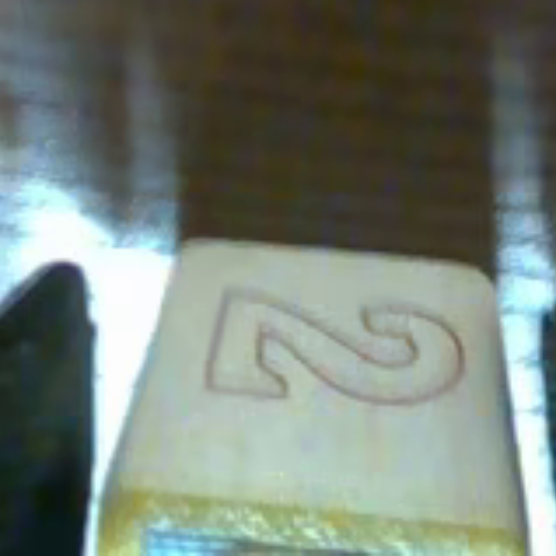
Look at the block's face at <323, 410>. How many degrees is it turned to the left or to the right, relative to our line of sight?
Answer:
6° right
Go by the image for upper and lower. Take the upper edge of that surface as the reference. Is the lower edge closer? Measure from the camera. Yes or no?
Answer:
yes
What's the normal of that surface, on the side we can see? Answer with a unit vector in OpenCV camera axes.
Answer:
x=0.05, y=-0.79, z=-0.62
